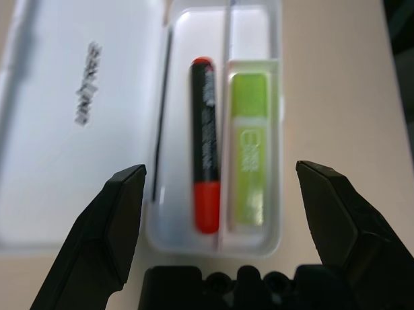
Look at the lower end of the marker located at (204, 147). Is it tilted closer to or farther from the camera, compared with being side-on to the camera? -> closer
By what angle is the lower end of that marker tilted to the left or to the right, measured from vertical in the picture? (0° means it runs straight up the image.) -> right by 3 degrees
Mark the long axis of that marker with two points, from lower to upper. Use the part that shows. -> (209, 233) and (200, 57)
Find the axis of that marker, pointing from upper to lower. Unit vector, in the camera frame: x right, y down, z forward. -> x=0.05, y=0.97, z=-0.26
